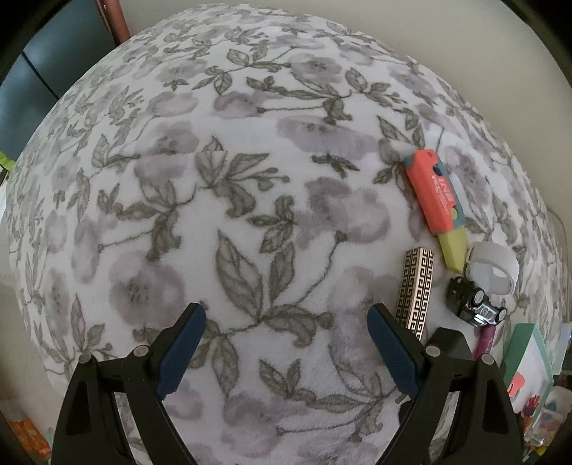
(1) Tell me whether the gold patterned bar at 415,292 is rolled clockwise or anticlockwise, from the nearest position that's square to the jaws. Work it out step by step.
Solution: Ends: upper 418,246; lower 408,338
Axis, lower to upper (right, down, forward): (0.21, -0.93, 0.31)
Fingers: (-0.02, -0.20, 0.98)
Result: clockwise
